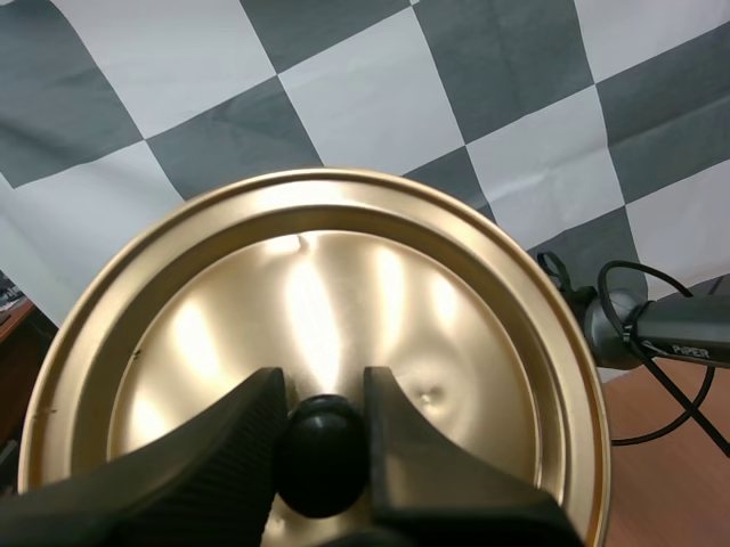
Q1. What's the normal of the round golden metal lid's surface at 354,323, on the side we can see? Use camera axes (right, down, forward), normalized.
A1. (0.01, -0.14, -0.99)

